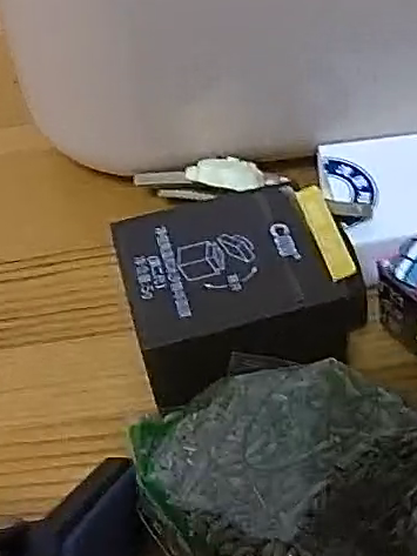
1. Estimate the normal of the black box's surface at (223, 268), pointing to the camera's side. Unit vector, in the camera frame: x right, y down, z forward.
(-0.09, -0.62, -0.78)
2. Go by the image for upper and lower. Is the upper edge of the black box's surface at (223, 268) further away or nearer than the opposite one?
further away
